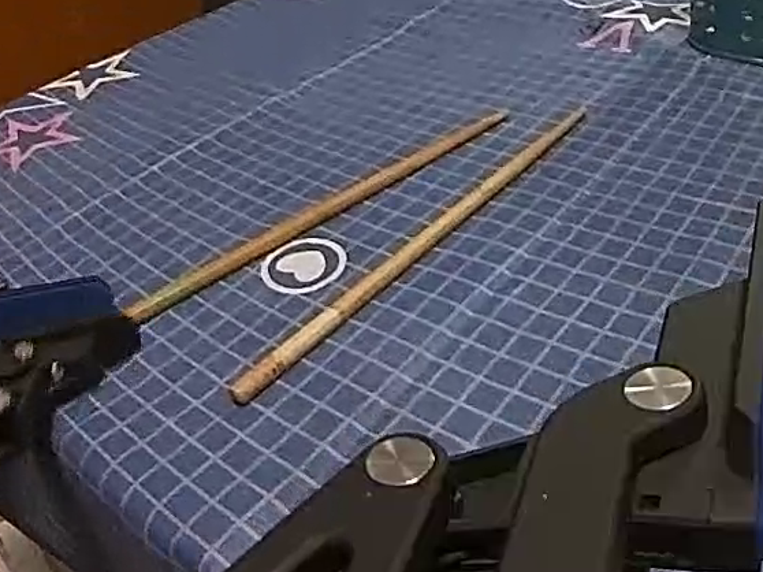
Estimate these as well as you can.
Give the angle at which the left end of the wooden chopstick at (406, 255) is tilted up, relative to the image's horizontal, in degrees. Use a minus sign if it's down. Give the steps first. Ends: left (233, 400); right (586, 109)
Result: -39
